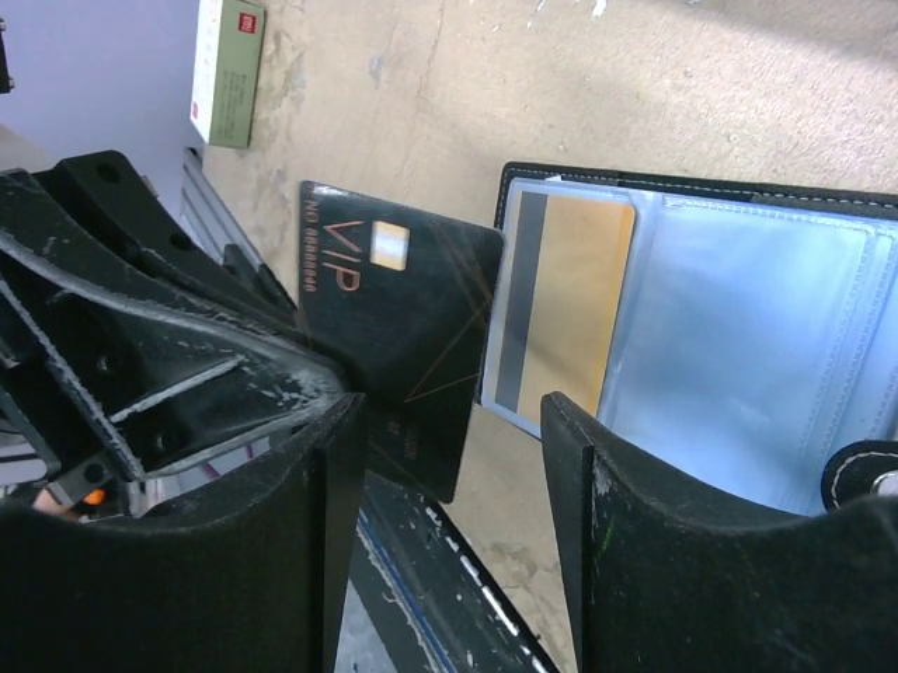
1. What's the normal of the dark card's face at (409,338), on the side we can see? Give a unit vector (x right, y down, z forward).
[-0.32, 0.40, -0.86]
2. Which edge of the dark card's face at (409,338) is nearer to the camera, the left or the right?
right
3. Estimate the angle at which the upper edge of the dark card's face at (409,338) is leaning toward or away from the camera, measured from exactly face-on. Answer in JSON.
{"direction": "toward", "degrees": 26}
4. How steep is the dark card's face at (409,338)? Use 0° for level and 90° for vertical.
37°
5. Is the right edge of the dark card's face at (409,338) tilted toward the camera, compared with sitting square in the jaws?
yes
